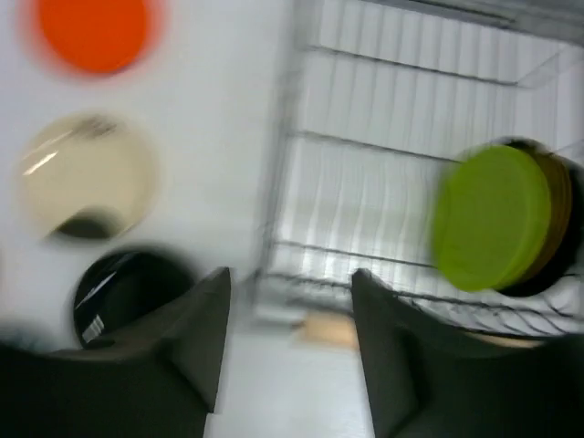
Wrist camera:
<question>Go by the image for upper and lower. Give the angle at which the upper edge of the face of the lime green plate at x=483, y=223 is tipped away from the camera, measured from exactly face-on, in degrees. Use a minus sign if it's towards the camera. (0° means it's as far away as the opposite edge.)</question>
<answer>11</answer>
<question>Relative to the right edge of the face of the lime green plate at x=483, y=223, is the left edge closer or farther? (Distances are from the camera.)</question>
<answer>Farther.</answer>
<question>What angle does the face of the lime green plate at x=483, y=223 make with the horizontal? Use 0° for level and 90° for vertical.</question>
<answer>83 degrees.</answer>
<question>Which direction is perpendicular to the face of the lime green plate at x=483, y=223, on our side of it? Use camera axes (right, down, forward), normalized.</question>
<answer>(-0.97, -0.13, -0.20)</answer>
